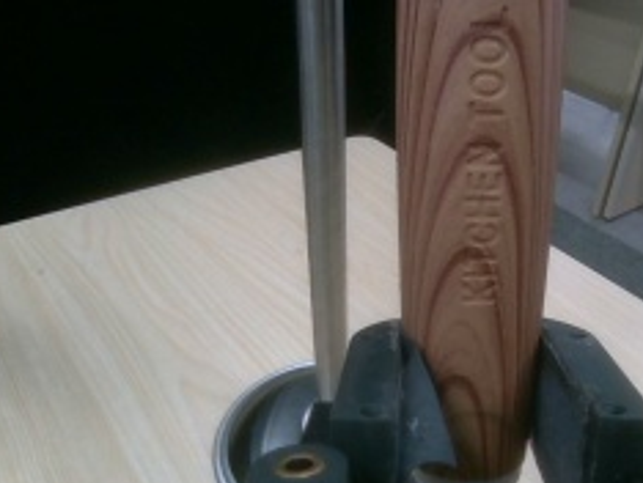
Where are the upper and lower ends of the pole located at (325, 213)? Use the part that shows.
(317, 0) and (333, 401)
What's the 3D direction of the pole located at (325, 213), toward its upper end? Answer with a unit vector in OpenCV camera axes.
(-0.03, -0.87, -0.49)
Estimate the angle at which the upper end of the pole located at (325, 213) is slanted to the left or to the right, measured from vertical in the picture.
2 deg left.
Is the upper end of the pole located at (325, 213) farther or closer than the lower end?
Closer.
